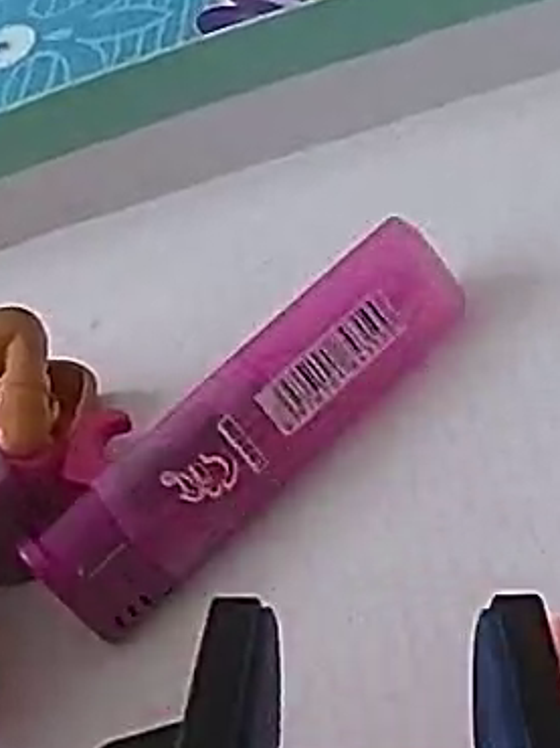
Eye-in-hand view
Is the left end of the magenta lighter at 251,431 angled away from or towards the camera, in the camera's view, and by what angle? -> 10 degrees towards the camera
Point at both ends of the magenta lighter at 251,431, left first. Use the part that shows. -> 57,603 and 445,259
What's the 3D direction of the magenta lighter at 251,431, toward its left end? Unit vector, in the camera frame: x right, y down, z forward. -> (-0.73, 0.64, -0.21)
